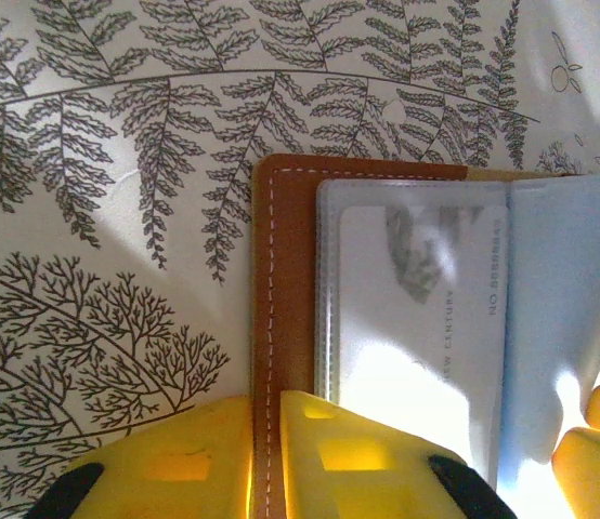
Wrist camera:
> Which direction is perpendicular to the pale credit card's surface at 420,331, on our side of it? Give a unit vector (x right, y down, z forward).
[0.49, 0.11, -0.87]
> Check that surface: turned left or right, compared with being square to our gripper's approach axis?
Right
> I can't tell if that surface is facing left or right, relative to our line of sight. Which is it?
Right
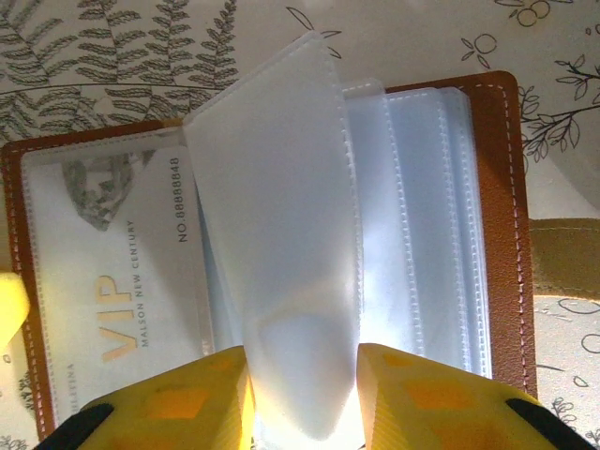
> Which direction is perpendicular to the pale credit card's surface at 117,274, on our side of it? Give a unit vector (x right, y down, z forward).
[-0.14, 0.04, -0.99]
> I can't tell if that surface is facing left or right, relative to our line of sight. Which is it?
Left
